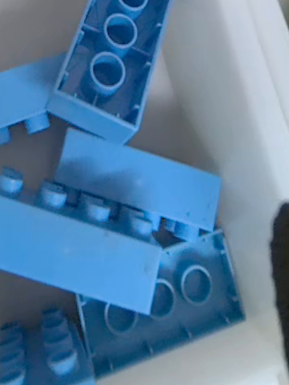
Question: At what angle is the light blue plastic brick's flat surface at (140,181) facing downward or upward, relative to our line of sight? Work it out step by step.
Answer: Normal (right, down, forward): (0.21, 0.07, -0.97)
Result: Down by 3 deg.

